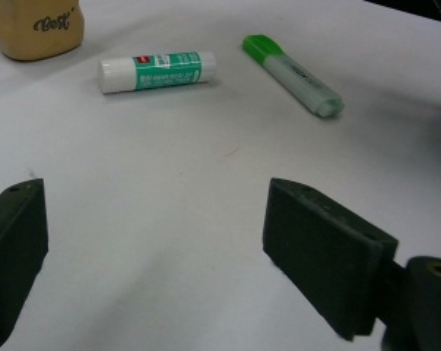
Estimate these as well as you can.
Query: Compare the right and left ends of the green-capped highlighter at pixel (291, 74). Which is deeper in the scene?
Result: left
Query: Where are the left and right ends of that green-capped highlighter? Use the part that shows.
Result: (247, 35) and (337, 115)
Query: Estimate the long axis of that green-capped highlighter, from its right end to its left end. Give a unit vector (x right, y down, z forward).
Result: x=-0.45, y=-0.73, z=0.51
